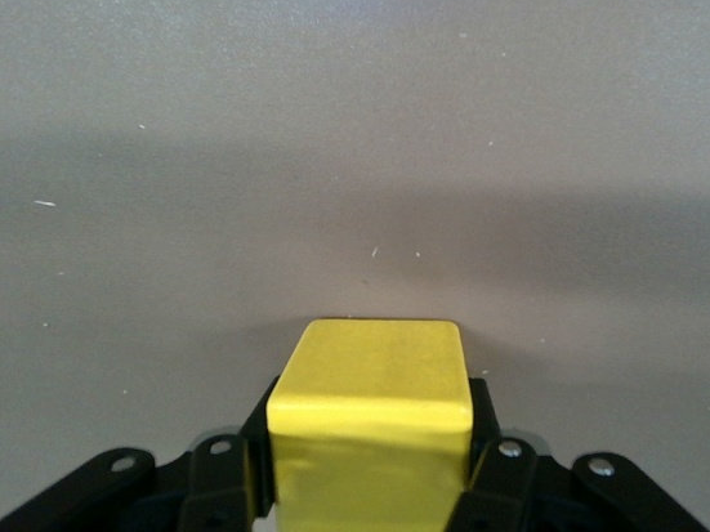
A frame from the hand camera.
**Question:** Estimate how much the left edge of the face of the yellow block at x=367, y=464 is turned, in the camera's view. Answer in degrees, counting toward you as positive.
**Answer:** -8

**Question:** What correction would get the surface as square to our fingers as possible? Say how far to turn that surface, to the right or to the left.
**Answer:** Turn it 2° to the right.

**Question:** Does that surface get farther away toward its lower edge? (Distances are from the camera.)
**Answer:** Yes.

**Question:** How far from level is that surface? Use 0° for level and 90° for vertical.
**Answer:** 1°.

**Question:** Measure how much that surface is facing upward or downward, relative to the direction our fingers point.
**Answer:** 6° downward.

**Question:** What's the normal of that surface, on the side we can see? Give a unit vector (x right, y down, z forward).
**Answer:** x=-0.14, y=0.31, z=-0.94

